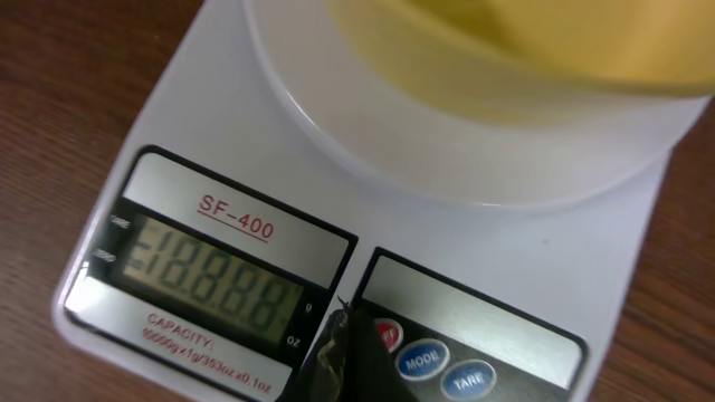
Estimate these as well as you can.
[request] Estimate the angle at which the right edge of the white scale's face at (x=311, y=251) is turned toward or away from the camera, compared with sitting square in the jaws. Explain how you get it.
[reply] Normal (right, down, forward): x=0.01, y=-0.06, z=-1.00
Line between the fingertips: x=1.00, y=0.01, z=0.00
Result: away from the camera by 1°
